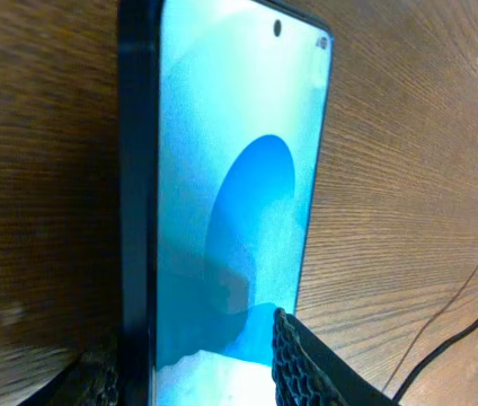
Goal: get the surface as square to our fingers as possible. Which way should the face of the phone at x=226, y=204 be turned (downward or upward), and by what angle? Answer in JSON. {"turn": "down", "degrees": 9}
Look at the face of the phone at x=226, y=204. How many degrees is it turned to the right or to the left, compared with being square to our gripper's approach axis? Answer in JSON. {"direction": "right", "degrees": 44}
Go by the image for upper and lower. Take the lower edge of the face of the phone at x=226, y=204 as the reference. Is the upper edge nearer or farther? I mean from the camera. Nearer.
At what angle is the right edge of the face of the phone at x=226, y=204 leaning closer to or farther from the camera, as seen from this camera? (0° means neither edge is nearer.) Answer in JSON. {"direction": "farther", "degrees": 47}
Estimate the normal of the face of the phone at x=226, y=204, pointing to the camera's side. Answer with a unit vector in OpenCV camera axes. (0.74, 0.22, -0.64)
